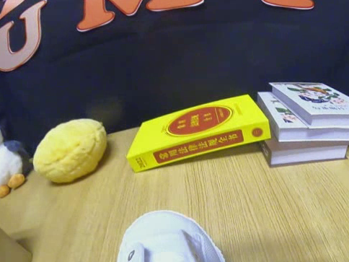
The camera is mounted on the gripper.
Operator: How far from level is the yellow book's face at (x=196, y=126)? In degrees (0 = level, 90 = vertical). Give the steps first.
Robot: Normal (right, down, forward): (-0.34, -0.85, -0.41)
Up: (-0.22, -0.86, -0.45)
Result: 7°.
